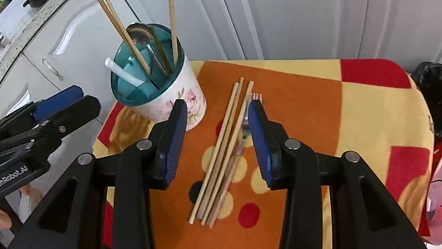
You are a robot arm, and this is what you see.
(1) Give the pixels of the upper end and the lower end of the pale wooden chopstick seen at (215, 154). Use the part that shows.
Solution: (237, 82) and (190, 223)
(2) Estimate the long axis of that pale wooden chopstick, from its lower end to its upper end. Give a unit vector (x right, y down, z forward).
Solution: [0.28, -0.90, 0.32]
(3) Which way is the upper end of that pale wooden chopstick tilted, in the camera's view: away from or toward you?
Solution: away
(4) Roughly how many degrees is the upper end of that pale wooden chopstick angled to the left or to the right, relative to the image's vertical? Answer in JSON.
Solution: {"direction": "right", "degrees": 18}
